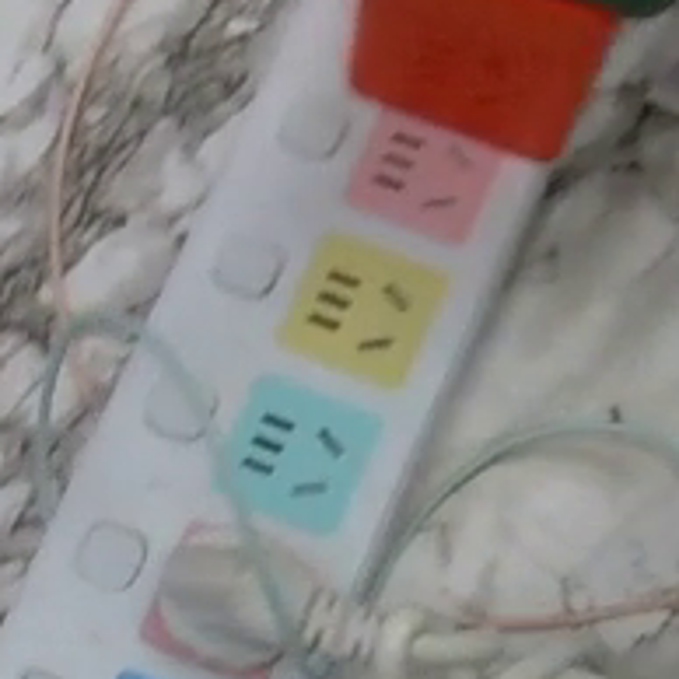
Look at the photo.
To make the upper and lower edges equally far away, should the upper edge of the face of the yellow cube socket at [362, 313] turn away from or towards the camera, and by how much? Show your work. Normal (right, down, forward): [0.06, -0.40, -0.92]
Result: Turn it towards the camera by 24°
